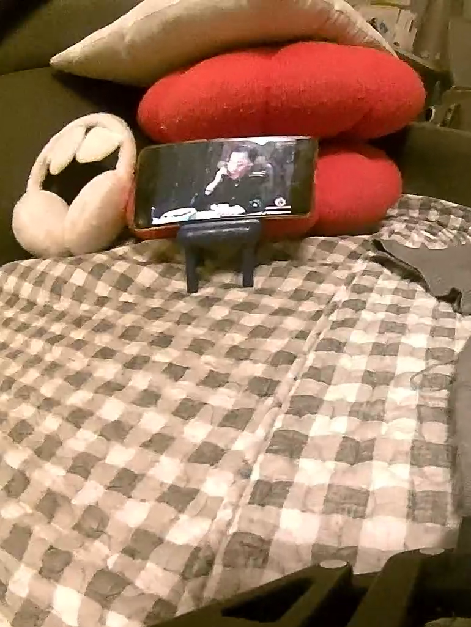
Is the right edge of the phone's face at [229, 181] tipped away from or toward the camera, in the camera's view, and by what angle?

Toward by 4 degrees.

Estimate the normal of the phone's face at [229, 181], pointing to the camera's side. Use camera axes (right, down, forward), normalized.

x=-0.06, y=0.00, z=-1.00

